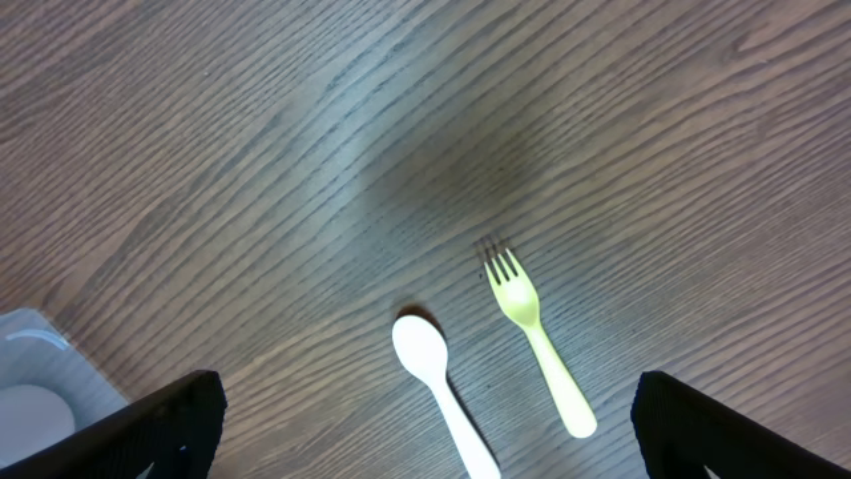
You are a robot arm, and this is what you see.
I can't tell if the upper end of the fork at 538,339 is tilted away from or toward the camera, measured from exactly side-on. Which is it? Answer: toward
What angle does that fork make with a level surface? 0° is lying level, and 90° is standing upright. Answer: 1°
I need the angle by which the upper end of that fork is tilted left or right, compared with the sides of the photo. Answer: 27° left
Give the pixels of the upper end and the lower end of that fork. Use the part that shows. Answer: 495,254 and 587,437
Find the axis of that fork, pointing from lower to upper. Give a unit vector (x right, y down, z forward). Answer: [-0.47, -0.85, -0.24]
